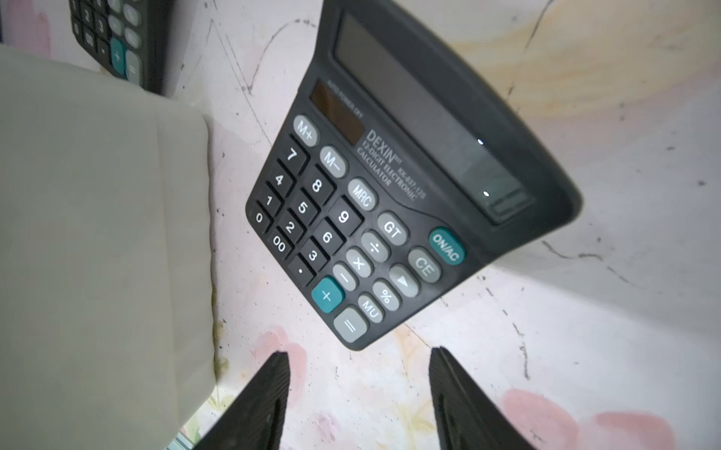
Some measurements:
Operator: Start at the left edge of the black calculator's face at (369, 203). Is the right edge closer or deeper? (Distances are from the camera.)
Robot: closer
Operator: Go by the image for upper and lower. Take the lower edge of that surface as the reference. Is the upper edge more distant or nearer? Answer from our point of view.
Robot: nearer
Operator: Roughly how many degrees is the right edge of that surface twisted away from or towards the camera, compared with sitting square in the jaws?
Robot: towards the camera by 28 degrees
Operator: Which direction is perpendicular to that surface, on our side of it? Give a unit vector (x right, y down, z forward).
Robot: [-0.47, 0.29, -0.84]
